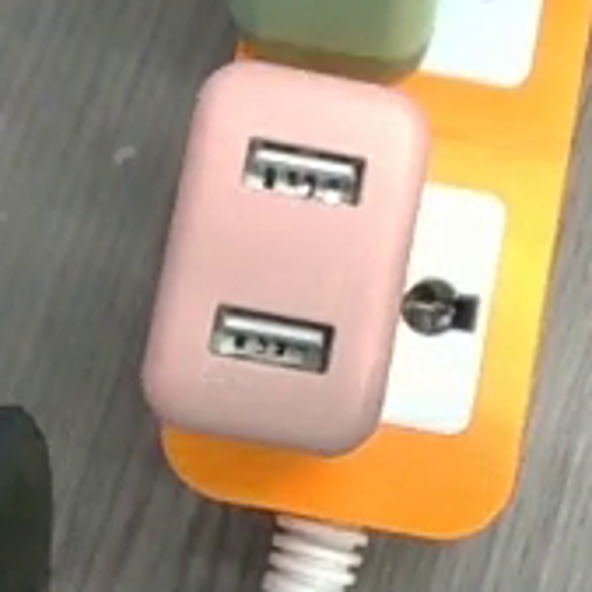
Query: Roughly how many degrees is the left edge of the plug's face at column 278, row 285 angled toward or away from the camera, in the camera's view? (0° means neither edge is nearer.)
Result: 0 degrees
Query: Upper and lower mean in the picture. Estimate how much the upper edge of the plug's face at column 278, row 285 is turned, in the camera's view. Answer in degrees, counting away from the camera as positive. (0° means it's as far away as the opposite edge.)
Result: 8
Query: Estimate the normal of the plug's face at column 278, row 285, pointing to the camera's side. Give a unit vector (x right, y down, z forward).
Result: [0.01, -0.12, -0.99]
